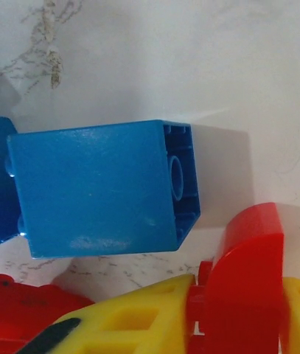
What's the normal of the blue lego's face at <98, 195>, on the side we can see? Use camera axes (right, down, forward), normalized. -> (-0.31, 0.16, -0.94)
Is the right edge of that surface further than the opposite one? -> No
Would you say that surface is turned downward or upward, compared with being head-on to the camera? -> Down
